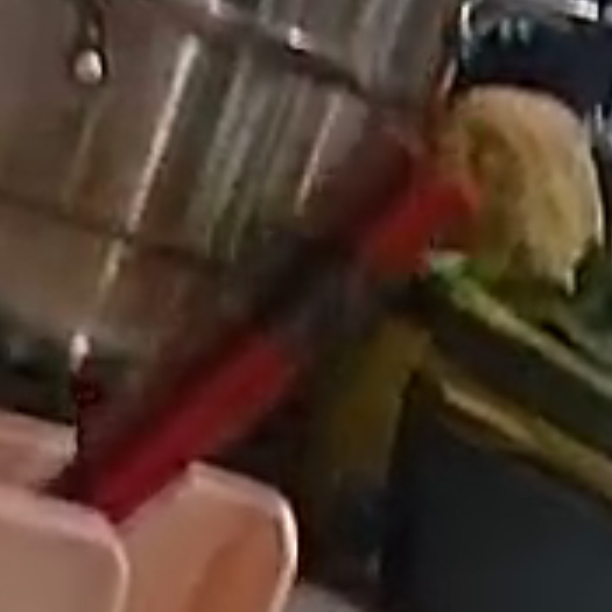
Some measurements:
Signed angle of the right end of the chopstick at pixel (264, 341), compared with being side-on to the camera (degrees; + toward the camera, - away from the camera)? -3
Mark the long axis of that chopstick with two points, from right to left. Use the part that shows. (455, 175) and (74, 514)
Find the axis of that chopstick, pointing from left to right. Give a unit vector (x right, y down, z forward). x=0.72, y=-0.69, z=0.08
